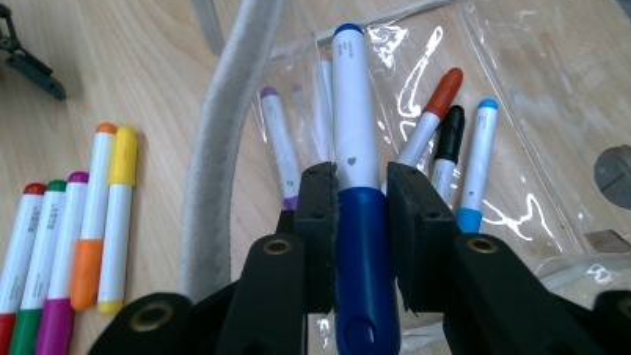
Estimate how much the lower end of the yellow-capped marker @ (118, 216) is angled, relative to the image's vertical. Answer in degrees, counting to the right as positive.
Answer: -5
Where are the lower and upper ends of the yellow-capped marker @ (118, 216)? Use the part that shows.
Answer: (109, 314) and (127, 126)
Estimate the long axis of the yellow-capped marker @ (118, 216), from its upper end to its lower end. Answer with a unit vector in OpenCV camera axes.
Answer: (0.04, 0.98, -0.20)
